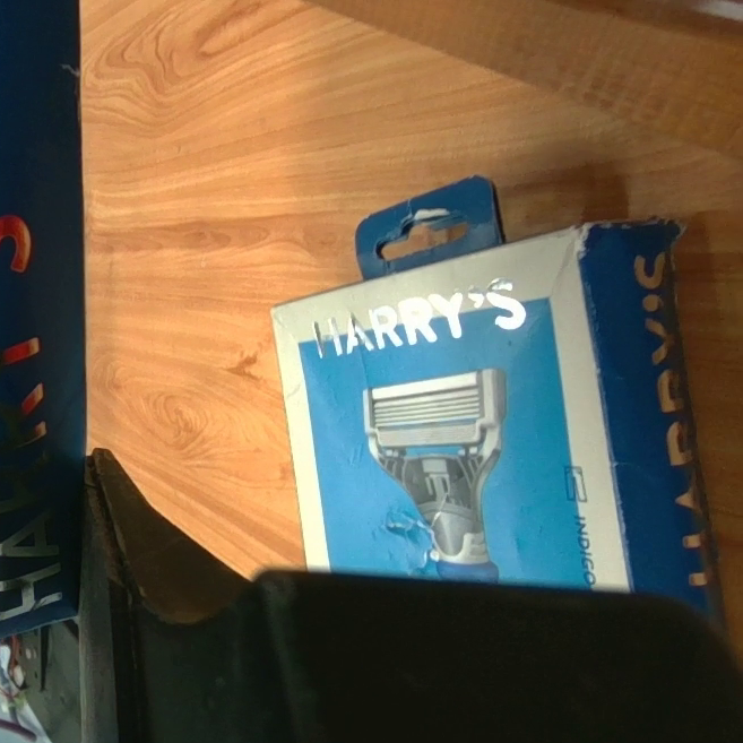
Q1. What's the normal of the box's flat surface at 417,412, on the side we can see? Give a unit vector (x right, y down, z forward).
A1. (-0.71, 0.13, -0.69)

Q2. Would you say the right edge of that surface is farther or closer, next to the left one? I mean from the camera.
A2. closer

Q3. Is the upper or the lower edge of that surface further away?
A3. lower

